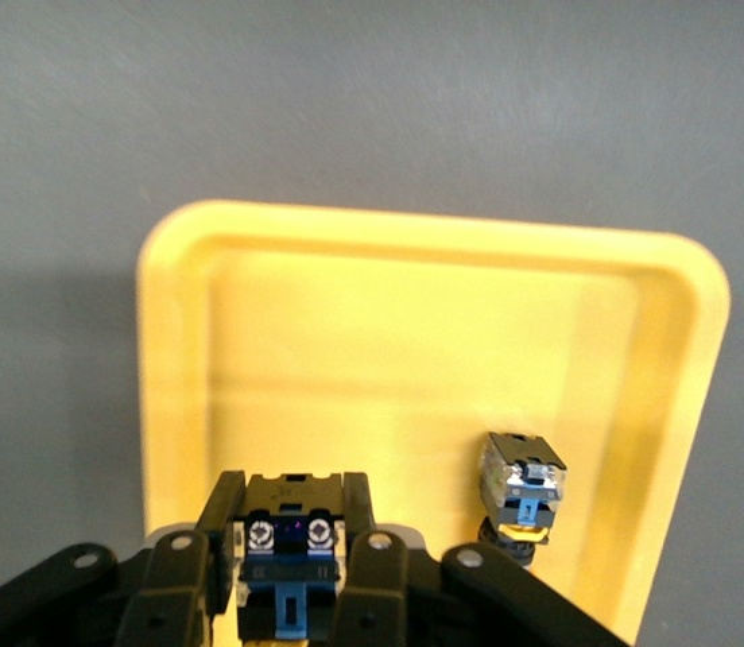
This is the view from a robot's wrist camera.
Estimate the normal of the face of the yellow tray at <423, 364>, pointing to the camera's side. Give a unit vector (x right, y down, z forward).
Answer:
(0.08, 0.26, -0.96)
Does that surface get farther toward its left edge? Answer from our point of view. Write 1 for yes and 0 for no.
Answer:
0
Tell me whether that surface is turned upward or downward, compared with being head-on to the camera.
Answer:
Downward.
